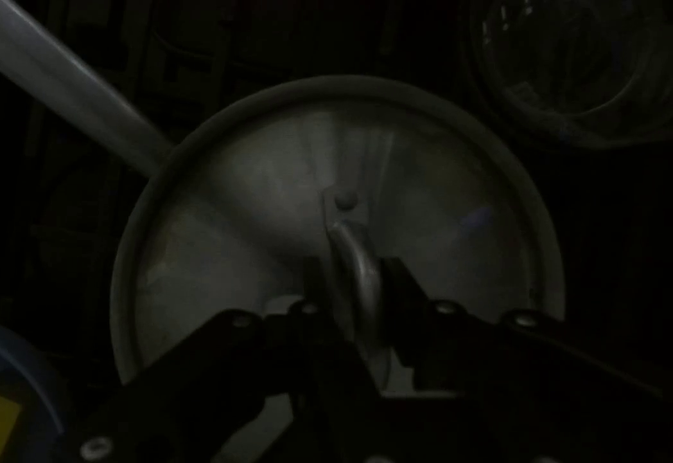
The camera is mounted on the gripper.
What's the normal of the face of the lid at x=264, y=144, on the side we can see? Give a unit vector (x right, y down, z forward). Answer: [0.16, 0.04, -0.99]
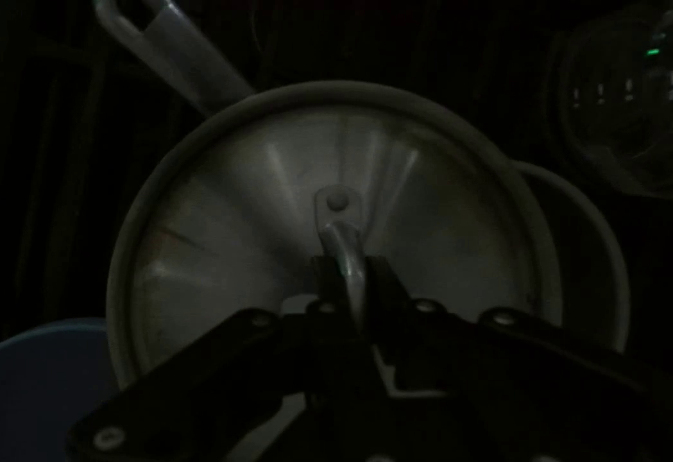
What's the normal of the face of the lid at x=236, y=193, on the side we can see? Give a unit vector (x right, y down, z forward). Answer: [0.06, -0.03, -1.00]
